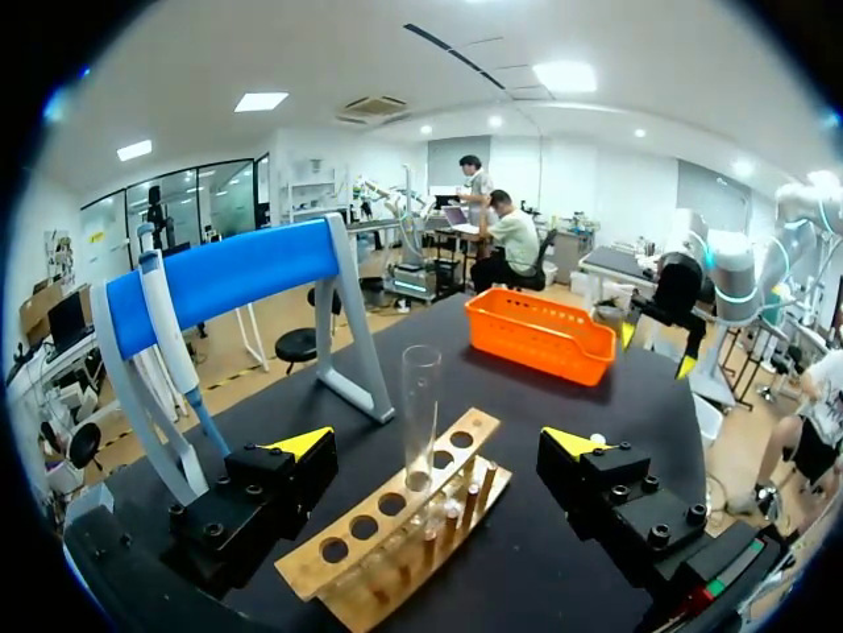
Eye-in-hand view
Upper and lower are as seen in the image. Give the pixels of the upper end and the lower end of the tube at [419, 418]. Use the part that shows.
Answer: [421, 344] and [418, 492]
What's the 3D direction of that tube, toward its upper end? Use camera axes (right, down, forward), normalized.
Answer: x=0.02, y=-0.90, z=-0.43
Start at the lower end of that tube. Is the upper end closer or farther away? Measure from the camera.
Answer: closer
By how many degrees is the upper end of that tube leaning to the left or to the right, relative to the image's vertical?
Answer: 1 degree right
